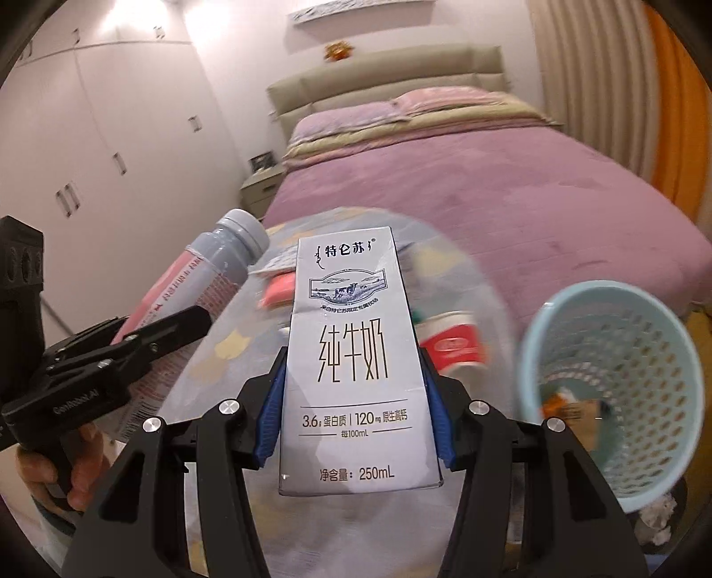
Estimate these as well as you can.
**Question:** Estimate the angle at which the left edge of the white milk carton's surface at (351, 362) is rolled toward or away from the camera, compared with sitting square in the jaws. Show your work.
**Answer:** Normal (right, down, forward): x=-0.10, y=-0.66, z=-0.74
Line between the fingertips: x=1.00, y=0.00, z=0.00
Result: 6 degrees away.

